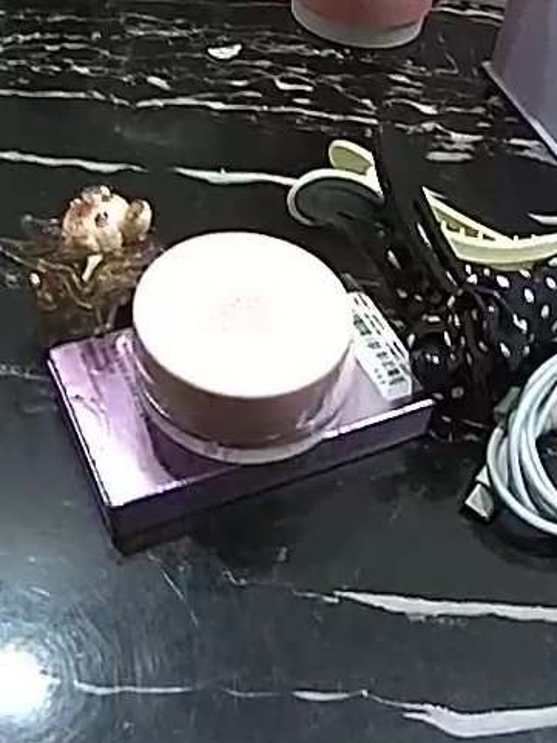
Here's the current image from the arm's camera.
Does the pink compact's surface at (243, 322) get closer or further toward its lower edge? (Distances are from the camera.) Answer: closer
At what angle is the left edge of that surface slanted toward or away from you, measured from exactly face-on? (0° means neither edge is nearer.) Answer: 7 degrees toward
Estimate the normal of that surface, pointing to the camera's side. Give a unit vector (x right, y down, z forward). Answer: x=0.12, y=-0.60, z=-0.79
